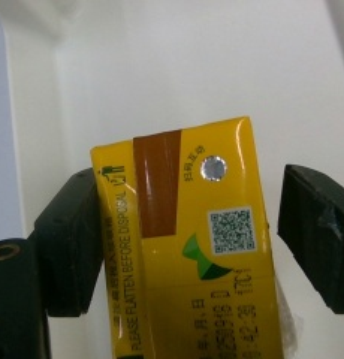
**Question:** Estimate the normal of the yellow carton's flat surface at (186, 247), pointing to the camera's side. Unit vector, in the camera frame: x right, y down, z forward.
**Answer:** [-0.19, -0.13, -0.97]

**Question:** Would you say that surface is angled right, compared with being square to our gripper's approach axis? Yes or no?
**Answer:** no

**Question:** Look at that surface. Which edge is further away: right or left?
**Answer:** left

